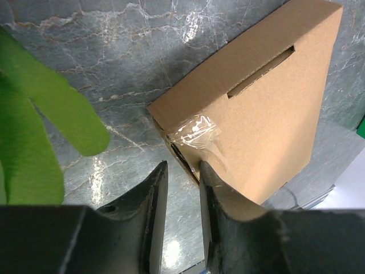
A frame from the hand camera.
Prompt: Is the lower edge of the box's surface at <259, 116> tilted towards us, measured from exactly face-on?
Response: No.

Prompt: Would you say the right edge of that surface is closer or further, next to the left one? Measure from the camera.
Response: Further.

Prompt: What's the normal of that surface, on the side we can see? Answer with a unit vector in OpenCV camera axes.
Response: x=0.52, y=0.54, z=-0.66

